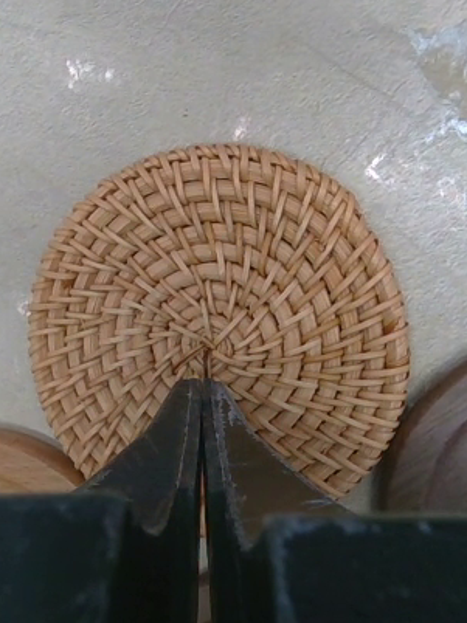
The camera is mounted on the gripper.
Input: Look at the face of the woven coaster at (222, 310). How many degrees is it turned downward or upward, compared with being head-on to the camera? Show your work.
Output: Normal (right, down, forward): x=-0.15, y=0.07, z=-0.99
Result: downward by 4 degrees
